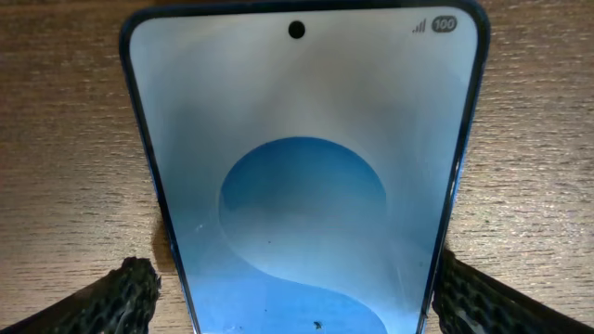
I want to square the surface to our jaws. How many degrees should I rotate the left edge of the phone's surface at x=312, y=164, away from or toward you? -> turn it toward me by 1 degree
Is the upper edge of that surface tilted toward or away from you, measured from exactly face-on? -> toward
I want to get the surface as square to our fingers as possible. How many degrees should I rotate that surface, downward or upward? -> turn it down by 3 degrees
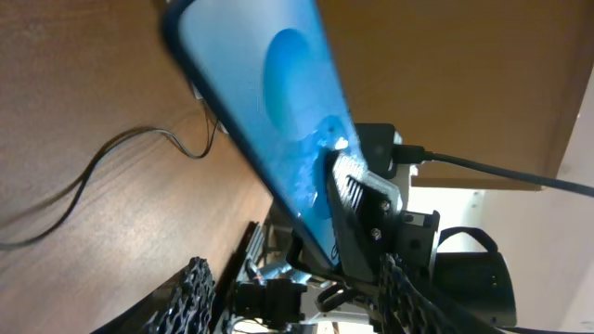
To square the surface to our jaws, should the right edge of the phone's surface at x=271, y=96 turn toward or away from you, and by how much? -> turn it toward me by 55 degrees
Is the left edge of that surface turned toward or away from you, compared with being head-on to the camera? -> toward
